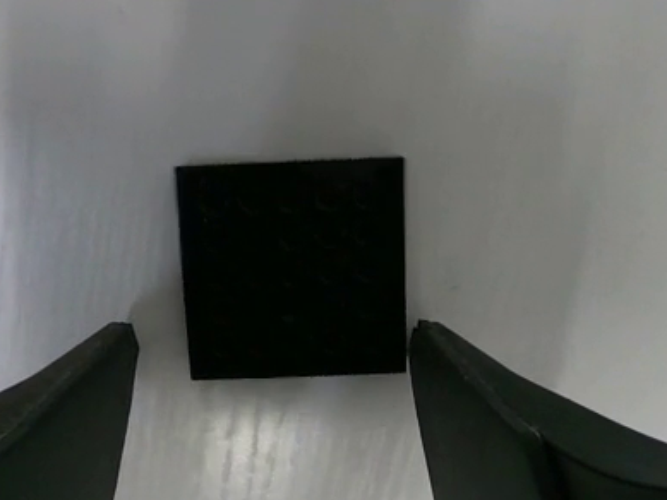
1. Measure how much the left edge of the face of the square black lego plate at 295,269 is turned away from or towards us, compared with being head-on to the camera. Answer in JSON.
{"direction": "none", "degrees": 0}
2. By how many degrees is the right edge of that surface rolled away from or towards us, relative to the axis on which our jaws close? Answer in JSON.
{"direction": "towards", "degrees": 1}
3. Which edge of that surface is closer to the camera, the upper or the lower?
upper
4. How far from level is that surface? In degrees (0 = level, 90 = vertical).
0°
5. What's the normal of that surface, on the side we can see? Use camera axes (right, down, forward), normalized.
(0.06, 0.23, -0.97)
